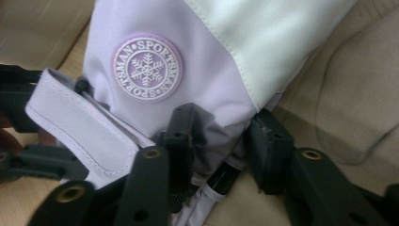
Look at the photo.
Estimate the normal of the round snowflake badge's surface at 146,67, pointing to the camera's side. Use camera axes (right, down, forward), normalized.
[-0.06, 0.36, -0.93]

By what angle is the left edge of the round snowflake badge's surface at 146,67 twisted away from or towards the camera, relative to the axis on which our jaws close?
4 degrees away from the camera

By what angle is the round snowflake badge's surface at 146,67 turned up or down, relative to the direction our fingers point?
3 degrees down

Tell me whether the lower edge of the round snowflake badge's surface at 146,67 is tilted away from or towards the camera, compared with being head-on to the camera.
away from the camera

